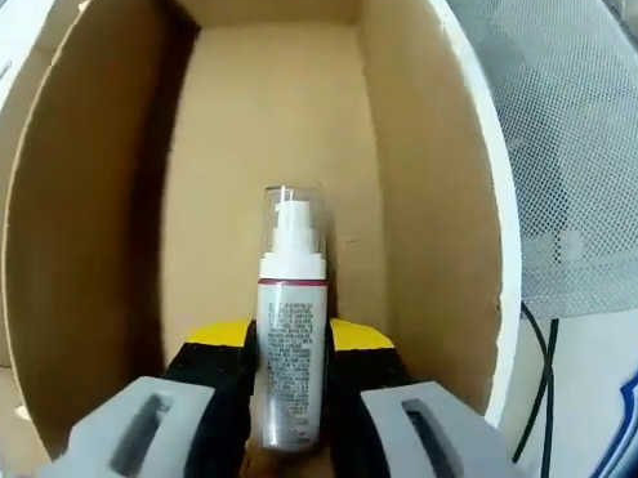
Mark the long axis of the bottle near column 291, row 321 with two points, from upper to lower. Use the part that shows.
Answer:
column 291, row 187 and column 292, row 451
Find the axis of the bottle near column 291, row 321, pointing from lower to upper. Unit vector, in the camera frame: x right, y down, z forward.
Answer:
(-0.03, -0.97, 0.25)
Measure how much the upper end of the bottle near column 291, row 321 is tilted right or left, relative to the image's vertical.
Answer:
0 degrees
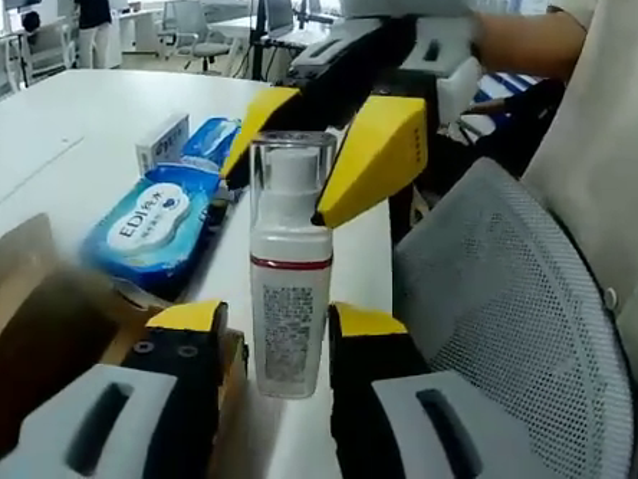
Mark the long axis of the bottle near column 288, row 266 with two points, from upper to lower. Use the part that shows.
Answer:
column 287, row 132 and column 288, row 397
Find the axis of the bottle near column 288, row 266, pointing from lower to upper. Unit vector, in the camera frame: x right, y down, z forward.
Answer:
(0.01, -0.94, -0.35)
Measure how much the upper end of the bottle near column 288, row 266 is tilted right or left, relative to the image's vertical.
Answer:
0 degrees
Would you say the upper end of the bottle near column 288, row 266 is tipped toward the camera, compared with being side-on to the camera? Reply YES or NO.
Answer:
YES
